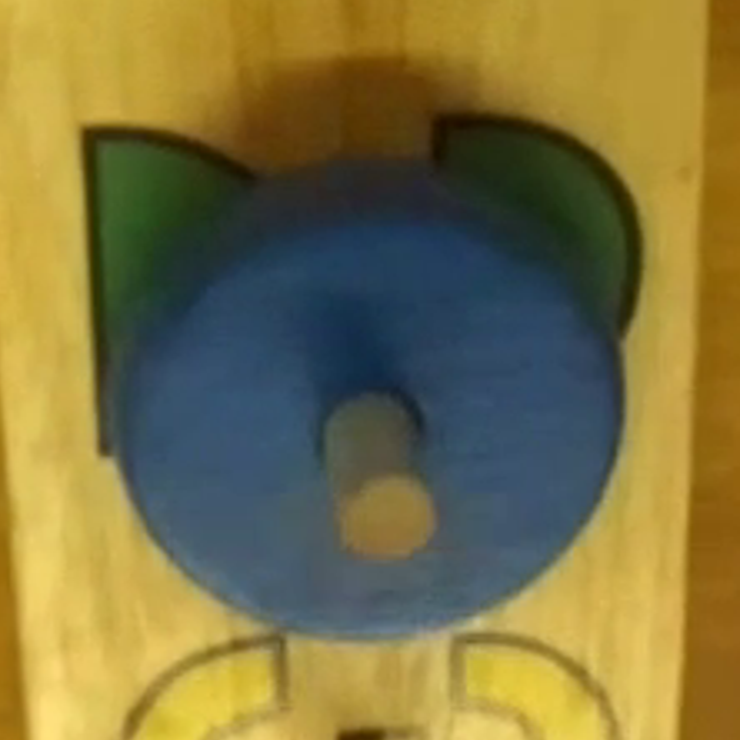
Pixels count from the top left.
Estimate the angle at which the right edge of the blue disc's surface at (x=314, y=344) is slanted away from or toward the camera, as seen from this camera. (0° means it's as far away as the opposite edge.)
away from the camera by 5 degrees
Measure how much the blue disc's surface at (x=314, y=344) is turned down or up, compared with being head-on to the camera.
down by 29 degrees
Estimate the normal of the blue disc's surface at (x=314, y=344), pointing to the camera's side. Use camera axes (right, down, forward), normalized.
[0.09, 0.49, -0.87]
